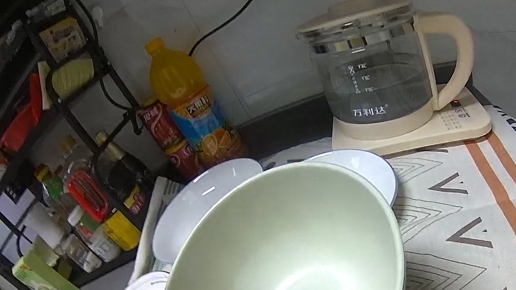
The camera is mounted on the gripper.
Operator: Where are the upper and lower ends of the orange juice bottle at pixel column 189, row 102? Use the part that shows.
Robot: column 153, row 39 and column 229, row 166
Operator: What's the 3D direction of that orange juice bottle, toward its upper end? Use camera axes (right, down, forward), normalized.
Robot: (-0.47, -0.83, -0.31)
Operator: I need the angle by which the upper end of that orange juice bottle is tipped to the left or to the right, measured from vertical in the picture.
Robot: 31° to the left
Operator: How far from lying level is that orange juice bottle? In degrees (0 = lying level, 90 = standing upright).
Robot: 84°
